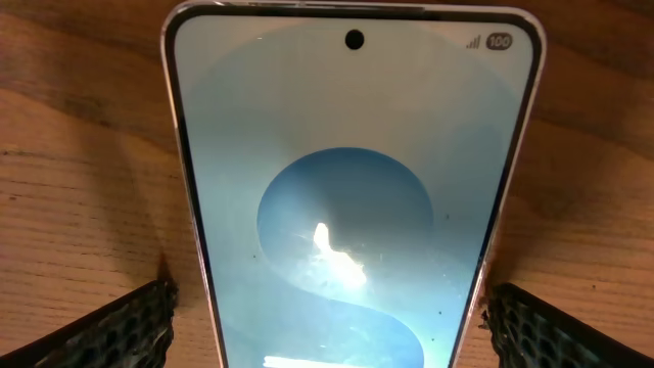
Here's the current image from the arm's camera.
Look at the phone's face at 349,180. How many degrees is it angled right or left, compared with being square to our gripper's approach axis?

2° right

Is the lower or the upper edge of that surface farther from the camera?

the lower edge

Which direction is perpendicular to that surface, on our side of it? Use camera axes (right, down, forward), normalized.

(0.02, 0.41, -0.91)

